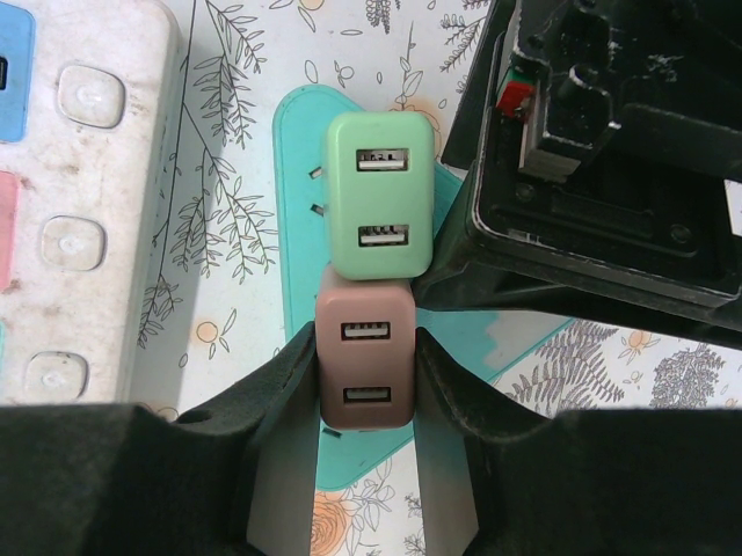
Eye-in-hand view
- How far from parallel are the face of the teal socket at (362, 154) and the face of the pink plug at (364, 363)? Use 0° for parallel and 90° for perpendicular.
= 5°
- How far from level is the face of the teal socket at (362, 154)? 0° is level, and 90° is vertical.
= 14°
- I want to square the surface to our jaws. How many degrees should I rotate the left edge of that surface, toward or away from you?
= Turn it away from me by 6°
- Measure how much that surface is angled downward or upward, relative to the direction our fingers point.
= Upward by 34°
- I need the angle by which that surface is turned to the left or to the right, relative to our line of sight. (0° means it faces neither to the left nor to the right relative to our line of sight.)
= To the right by 5°
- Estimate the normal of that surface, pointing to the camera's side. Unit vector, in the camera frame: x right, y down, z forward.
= (0.10, 0.28, -0.95)
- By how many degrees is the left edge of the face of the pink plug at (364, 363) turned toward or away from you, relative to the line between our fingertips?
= Toward me by 3°
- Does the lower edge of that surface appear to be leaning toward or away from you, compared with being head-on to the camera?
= Away from me
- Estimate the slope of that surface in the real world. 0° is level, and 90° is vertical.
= 17°
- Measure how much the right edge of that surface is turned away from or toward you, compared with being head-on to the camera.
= Away from me by 2°
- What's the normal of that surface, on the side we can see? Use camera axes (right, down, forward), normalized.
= (0.04, 0.22, -0.97)
